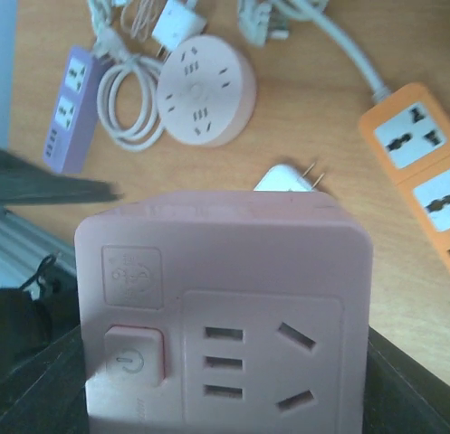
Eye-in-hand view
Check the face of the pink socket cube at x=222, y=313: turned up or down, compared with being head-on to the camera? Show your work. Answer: Normal (right, down, forward): (-0.15, 0.13, -0.98)
Result: Down
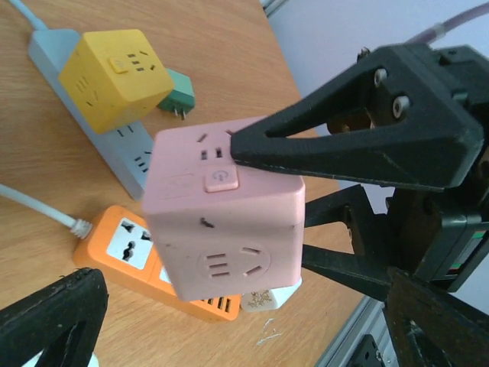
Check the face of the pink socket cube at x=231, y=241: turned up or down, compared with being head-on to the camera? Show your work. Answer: Normal (right, down, forward): (0.11, 0.58, -0.81)
Result: Down
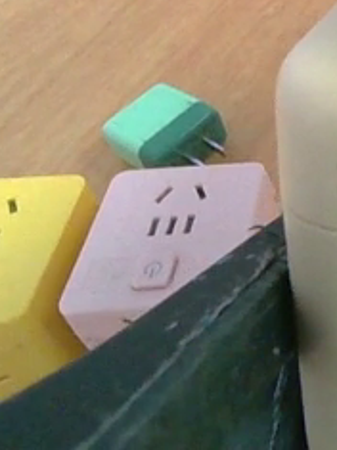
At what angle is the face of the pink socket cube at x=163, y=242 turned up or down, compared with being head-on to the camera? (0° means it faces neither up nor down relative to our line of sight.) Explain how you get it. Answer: Normal (right, down, forward): (-0.33, -0.57, -0.75)
Result: 36 deg up
